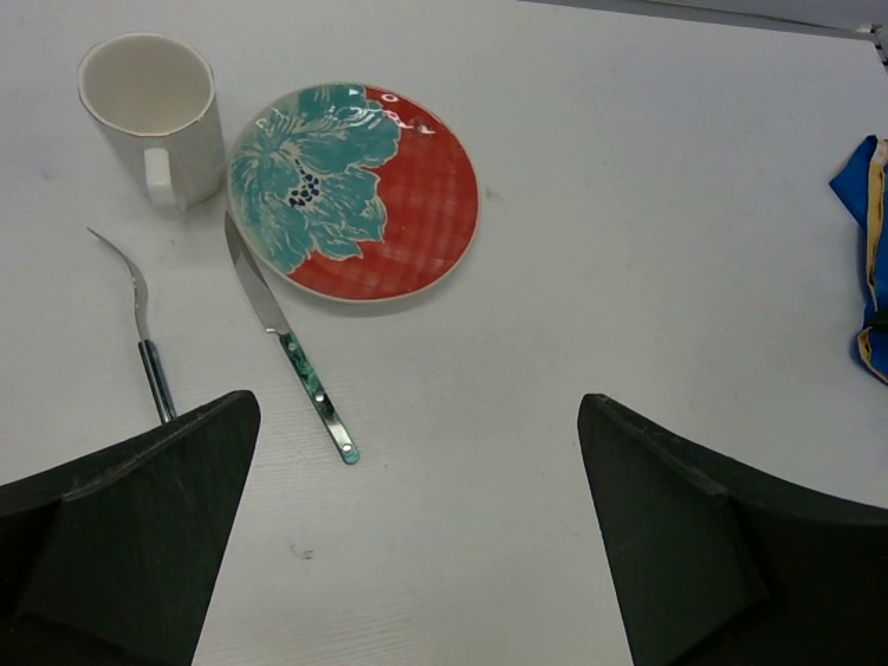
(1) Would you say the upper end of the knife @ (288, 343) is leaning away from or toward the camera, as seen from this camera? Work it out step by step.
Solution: Ends: upper (217, 215); lower (355, 462)
Axis, lower to upper (right, down, forward): x=-0.52, y=-0.83, z=0.19
Result: away
